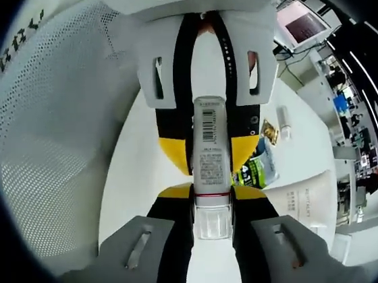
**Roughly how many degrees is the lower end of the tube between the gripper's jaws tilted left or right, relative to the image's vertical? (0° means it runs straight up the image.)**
2° right.

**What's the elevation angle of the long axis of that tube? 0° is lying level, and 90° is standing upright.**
7°.

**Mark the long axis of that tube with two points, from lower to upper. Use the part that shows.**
[215, 238] and [209, 96]

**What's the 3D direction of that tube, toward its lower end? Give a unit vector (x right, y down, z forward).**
[0.00, 0.99, -0.17]

